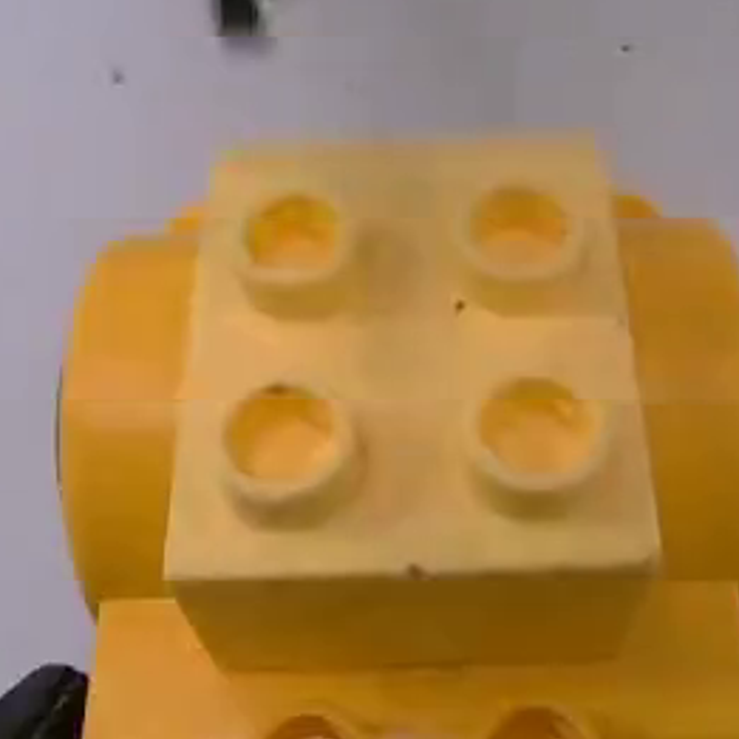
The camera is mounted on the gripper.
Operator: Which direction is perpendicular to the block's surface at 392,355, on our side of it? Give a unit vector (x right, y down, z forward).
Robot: (-0.09, -0.48, -0.87)
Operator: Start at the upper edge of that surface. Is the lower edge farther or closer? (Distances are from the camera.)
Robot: Closer
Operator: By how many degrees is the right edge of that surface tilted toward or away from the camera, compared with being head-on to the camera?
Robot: 5 degrees toward
